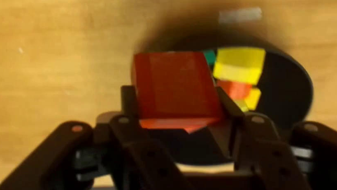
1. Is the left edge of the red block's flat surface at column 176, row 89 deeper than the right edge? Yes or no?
no
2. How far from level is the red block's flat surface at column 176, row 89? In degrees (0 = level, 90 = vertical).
81°
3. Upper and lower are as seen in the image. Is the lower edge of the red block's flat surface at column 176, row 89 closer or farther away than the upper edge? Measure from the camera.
closer
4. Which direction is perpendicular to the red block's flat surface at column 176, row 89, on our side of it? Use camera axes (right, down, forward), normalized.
x=0.12, y=-0.62, z=-0.78
